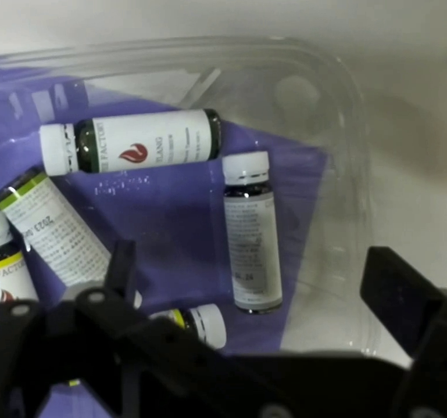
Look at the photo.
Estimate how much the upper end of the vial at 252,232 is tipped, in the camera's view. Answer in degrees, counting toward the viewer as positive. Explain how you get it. Ends: upper 243,153; lower 261,313
Axis, lower to upper (right, down, forward): x=-0.11, y=-0.99, z=-0.07
Result: 8
